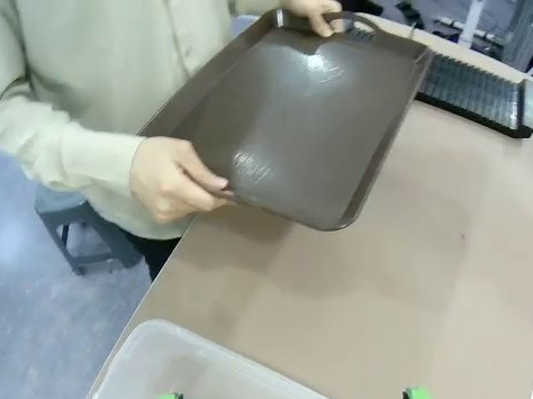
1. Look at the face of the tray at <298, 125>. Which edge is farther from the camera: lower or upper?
The upper edge
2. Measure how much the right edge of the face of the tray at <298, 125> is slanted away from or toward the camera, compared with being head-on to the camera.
5 degrees toward the camera
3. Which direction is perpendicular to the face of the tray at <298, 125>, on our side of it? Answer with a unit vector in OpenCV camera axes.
[-0.13, -0.57, -0.81]
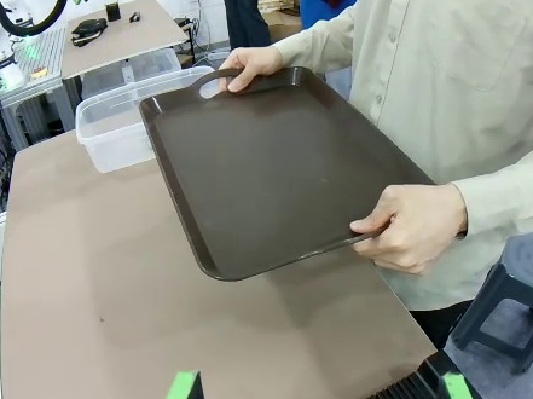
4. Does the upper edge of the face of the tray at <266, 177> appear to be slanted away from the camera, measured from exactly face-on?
Yes
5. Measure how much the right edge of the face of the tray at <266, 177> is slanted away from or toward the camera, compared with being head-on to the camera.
1 degree away from the camera
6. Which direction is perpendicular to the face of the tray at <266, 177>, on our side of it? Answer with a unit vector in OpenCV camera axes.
[0.00, -0.75, -0.66]
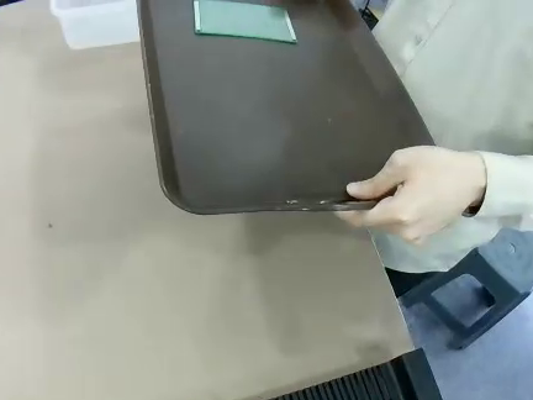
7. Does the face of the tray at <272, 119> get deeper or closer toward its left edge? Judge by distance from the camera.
Closer
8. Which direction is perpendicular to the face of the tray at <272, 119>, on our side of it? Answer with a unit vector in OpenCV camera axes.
[0.27, -0.54, -0.80]
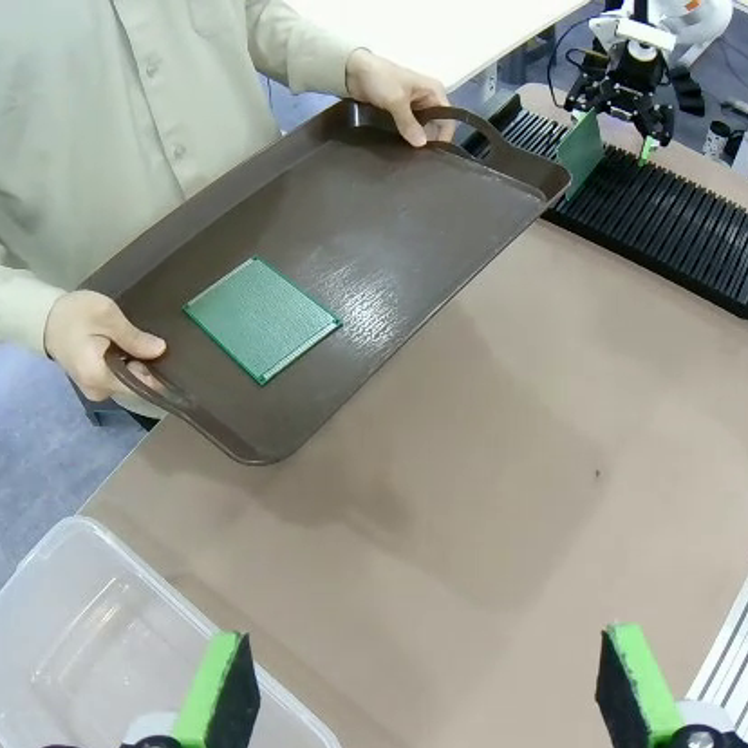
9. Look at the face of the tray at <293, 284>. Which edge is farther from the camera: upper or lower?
The upper edge
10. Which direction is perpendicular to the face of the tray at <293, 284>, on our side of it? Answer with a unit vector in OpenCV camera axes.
[-0.13, -0.60, -0.79]
